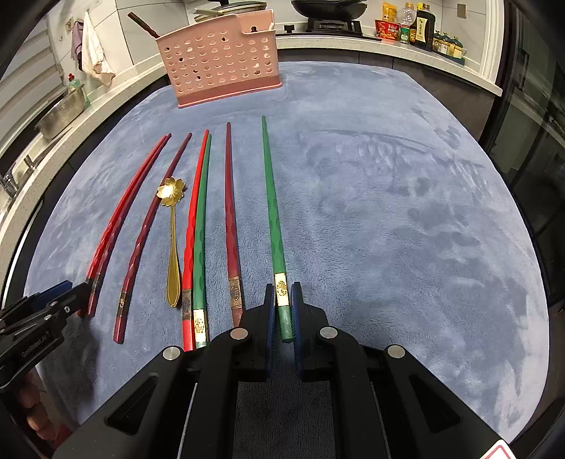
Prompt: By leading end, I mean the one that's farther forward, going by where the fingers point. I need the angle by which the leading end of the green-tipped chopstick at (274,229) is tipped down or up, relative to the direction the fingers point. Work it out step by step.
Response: Ends: upper (263,115); lower (288,342)
Axis, lower to upper (right, down, forward): [-0.11, -0.81, 0.57]
Fingers: [0.00, -0.22, 0.98]
Result: 42 degrees up

